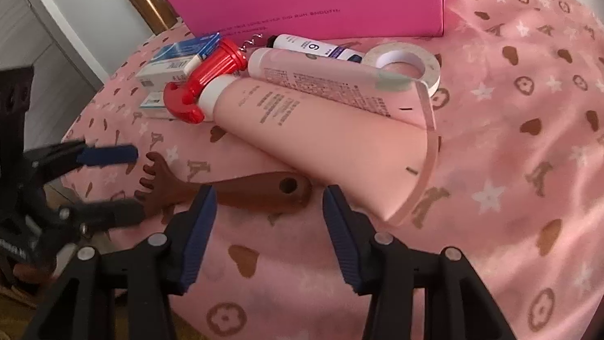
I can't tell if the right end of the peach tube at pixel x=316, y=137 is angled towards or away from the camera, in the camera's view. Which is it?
Towards the camera.
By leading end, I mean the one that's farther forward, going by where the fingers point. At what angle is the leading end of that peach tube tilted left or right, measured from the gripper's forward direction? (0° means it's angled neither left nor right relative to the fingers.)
Left by 53 degrees.
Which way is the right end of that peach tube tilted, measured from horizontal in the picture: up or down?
Down.
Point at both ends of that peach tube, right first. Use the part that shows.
x=425, y=187 and x=204, y=88
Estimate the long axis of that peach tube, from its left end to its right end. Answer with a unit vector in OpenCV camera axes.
(0.84, 0.44, -0.33)
